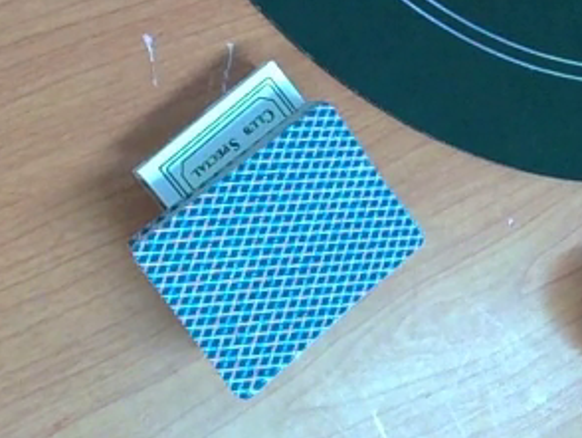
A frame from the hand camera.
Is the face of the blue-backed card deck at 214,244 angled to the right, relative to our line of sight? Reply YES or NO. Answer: YES
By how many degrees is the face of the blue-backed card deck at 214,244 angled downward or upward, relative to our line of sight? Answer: 5° downward.
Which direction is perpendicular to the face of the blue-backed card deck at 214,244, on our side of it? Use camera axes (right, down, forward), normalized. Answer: x=0.31, y=0.05, z=-0.95
